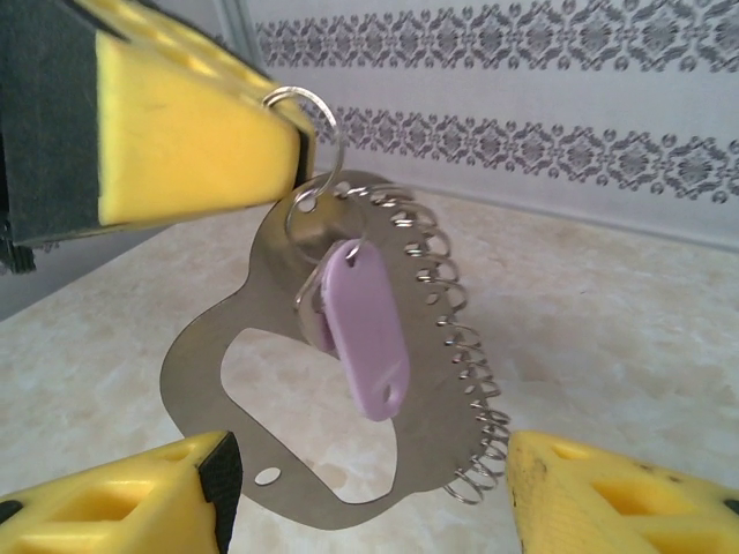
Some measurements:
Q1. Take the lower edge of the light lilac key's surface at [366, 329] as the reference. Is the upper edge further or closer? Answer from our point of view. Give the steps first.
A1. Normal (right, down, forward): [0.71, 0.13, -0.69]
Result: Closer.

